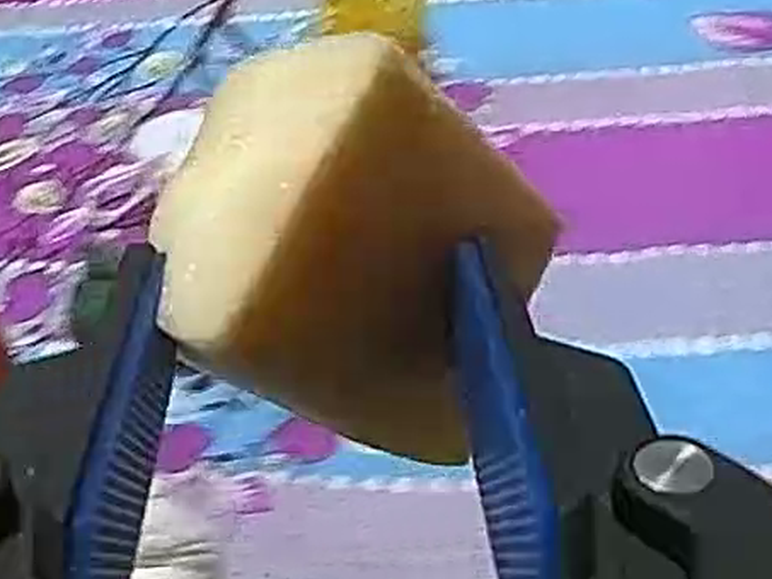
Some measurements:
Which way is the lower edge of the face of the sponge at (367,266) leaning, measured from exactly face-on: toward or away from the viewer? away
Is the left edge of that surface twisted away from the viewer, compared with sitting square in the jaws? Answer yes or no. no
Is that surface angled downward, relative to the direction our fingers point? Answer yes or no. no
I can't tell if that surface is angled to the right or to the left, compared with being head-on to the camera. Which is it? right
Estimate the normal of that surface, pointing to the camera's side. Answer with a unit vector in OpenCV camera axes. x=0.59, y=0.27, z=-0.76
